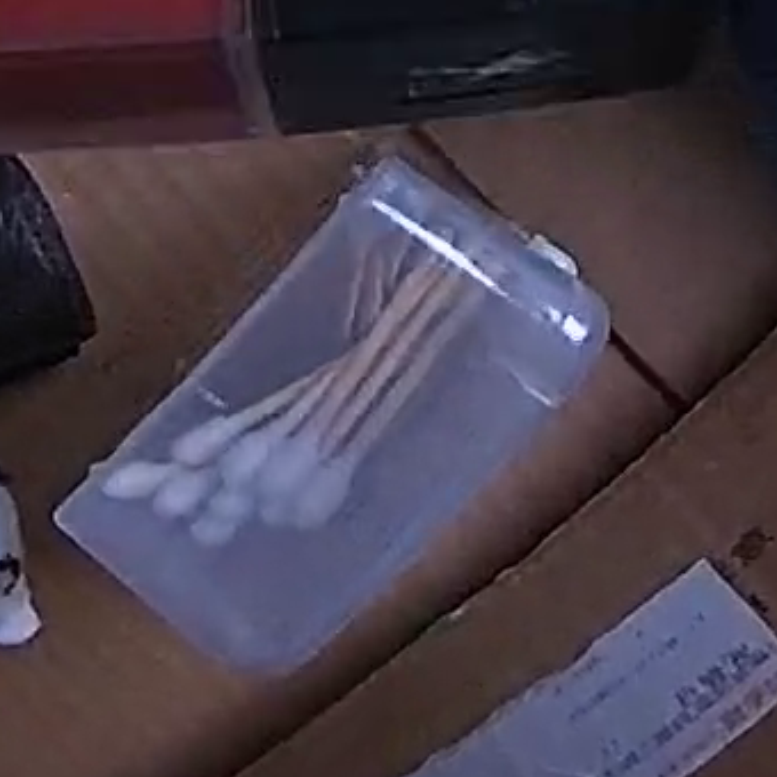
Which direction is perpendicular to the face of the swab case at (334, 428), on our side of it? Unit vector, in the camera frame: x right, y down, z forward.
[-0.08, 0.28, -0.96]
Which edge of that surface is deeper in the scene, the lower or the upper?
lower
